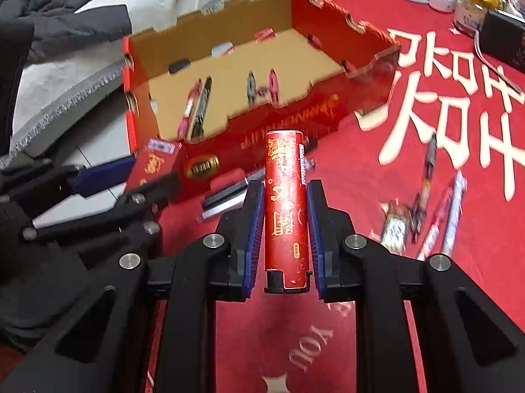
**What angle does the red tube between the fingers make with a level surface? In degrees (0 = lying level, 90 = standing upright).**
10°

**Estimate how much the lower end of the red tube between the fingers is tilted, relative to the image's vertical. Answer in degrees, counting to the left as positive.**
-1

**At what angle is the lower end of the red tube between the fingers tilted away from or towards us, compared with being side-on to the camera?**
Towards by 15°

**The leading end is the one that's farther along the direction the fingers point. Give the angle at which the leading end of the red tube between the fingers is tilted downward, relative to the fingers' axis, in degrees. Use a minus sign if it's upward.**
-42

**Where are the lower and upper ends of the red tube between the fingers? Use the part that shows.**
[286, 293] and [285, 130]

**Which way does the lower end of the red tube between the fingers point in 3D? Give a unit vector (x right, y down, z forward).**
(-0.03, 0.96, -0.29)

